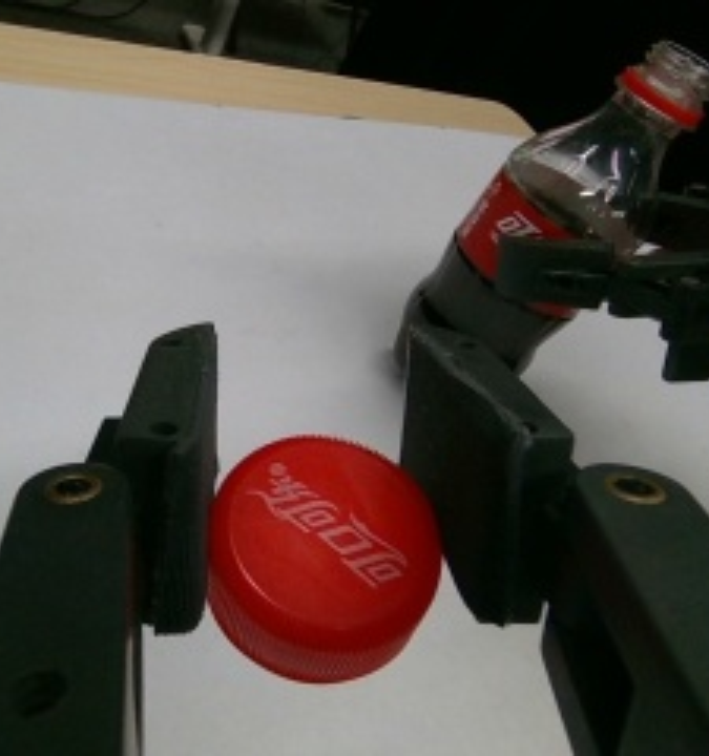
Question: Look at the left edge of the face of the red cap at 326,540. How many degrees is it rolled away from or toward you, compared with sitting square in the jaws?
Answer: Toward me by 5 deg.

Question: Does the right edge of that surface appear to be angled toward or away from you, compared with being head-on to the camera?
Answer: Away from me.

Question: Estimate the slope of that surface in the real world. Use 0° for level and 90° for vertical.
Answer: 17 deg.

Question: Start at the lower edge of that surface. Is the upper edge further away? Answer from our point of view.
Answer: Yes.

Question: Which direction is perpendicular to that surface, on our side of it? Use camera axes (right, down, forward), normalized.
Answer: (0.20, -0.60, -0.78)

